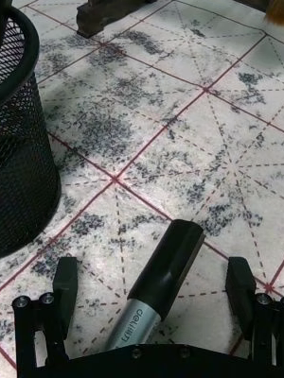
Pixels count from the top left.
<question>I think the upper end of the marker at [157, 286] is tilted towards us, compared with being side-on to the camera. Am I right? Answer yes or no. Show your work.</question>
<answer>Ends: upper [193, 222]; lower [118, 357]
Axis, lower to upper (right, down, forward): [0.50, -0.75, 0.44]
Result: no</answer>
